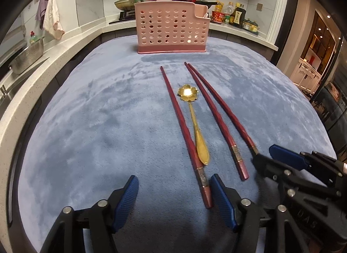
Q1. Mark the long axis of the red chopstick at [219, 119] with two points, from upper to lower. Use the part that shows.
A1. [184, 62] and [246, 179]

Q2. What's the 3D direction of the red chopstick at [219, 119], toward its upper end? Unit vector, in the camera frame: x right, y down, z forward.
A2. x=-0.21, y=-0.78, z=0.59

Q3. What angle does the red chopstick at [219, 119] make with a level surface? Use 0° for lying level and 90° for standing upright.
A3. 0 degrees

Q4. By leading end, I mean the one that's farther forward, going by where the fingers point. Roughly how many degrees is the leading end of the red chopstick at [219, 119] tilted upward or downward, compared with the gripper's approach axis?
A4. 43 degrees up

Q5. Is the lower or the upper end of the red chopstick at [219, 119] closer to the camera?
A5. Lower

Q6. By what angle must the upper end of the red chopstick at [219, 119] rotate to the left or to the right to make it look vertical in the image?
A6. Turn it 28 degrees right

